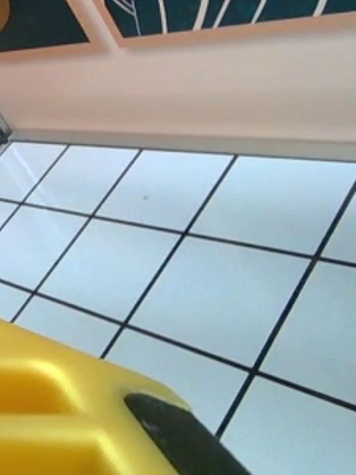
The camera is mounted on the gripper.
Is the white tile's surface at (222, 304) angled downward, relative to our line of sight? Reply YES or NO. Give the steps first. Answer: Normal (right, down, forward): (-0.35, -0.67, -0.66)
Result: NO
